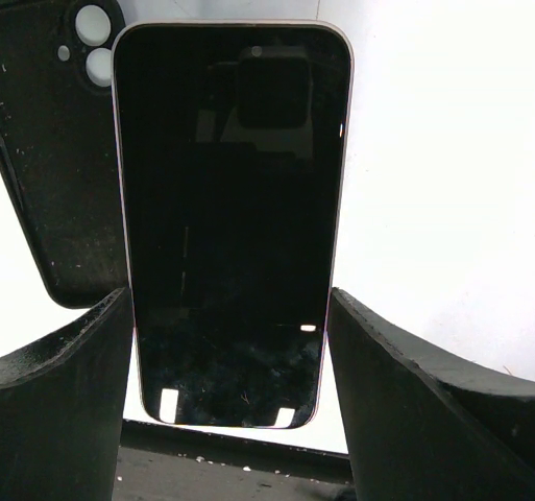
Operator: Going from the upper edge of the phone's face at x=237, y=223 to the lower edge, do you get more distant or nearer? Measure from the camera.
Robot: more distant
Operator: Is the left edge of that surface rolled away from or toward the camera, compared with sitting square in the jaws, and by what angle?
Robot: away from the camera by 3°
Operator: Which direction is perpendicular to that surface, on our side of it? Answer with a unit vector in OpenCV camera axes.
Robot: (0.02, 0.32, -0.95)
